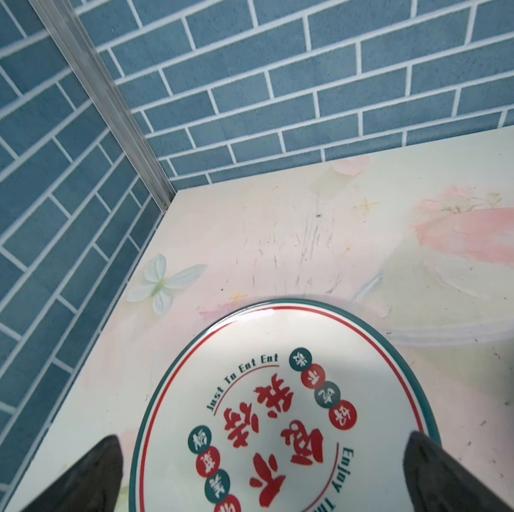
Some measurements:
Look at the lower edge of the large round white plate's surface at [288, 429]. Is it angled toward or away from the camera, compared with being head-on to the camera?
toward the camera
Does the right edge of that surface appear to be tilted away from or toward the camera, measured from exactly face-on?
toward the camera
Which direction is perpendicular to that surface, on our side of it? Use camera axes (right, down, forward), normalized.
x=-0.32, y=-0.67, z=-0.67
